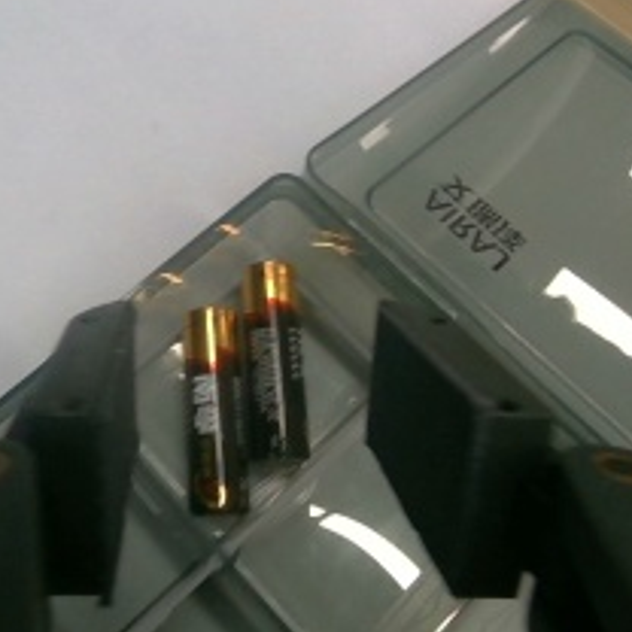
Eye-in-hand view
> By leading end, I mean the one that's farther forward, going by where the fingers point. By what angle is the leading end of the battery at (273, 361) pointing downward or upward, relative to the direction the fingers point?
upward by 57°
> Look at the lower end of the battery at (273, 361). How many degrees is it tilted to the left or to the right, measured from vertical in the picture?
to the right by 4°
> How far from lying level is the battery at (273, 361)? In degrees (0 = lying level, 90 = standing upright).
4°
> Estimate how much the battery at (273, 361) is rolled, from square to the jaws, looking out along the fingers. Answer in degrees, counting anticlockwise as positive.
3
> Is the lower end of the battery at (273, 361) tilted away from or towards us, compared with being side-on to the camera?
towards us
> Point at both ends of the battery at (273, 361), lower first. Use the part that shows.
(281, 461) and (266, 262)
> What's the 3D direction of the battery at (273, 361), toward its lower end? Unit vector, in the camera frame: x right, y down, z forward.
(0.09, 0.96, -0.26)
